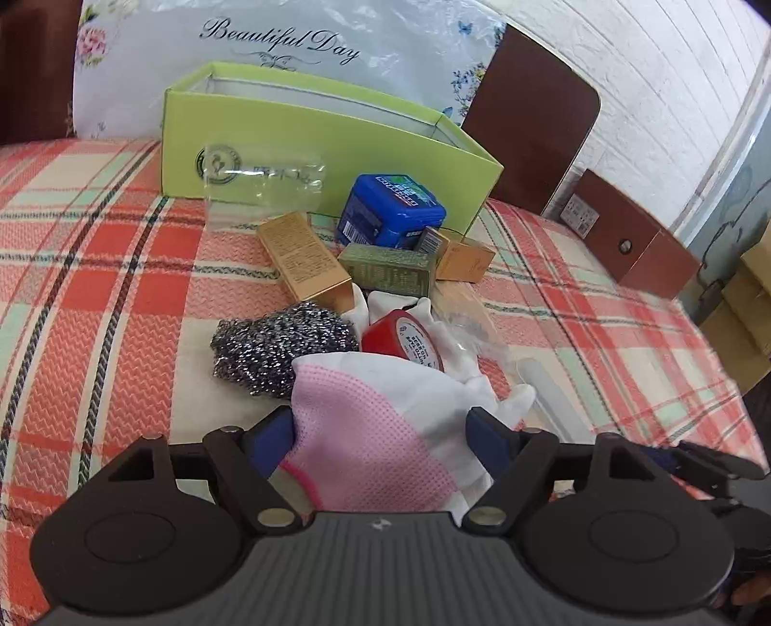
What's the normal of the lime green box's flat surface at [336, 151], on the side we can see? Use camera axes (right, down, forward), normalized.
x=0.20, y=0.75, z=-0.63
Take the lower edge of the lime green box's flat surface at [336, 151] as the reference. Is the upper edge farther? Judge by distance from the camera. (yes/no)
no
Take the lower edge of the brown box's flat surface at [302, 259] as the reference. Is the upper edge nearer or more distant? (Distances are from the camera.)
more distant
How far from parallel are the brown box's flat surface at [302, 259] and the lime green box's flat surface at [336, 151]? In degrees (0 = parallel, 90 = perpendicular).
89 degrees
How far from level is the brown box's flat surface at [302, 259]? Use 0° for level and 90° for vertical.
22 degrees
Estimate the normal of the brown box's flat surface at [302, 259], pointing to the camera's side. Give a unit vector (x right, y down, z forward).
x=-0.02, y=-0.62, z=-0.78
